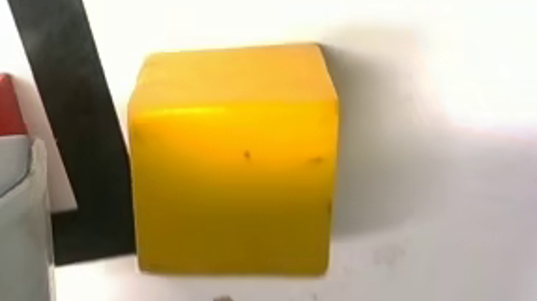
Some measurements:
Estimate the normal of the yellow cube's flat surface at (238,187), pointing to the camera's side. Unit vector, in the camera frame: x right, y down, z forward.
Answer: x=0.02, y=0.43, z=-0.90
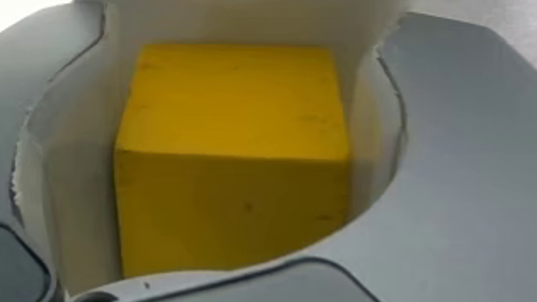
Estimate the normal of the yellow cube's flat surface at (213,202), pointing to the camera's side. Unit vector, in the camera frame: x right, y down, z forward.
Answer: x=0.02, y=0.55, z=-0.84
